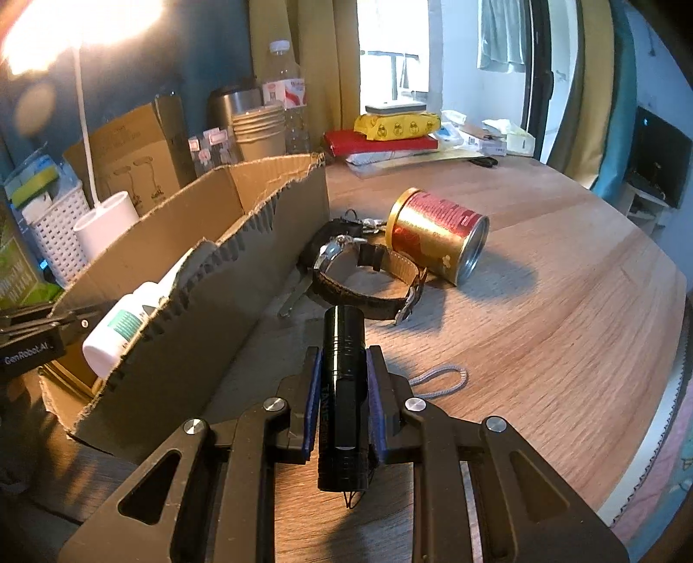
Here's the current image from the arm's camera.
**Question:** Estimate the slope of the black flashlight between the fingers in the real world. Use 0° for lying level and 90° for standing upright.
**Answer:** 4°.

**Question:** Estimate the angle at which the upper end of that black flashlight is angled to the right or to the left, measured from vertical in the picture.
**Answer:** Right by 1°.

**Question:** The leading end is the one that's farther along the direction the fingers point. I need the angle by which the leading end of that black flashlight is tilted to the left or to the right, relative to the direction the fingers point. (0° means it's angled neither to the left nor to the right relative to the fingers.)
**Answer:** Right by 1°.

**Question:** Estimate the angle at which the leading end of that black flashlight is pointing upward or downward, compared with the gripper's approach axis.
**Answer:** Up by 34°.

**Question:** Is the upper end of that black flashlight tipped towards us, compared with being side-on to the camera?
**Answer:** No.

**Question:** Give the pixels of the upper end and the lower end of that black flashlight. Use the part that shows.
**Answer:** x=344, y=305 and x=342, y=493

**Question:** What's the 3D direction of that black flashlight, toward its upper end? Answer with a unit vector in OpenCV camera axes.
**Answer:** [0.00, -0.74, 0.67]

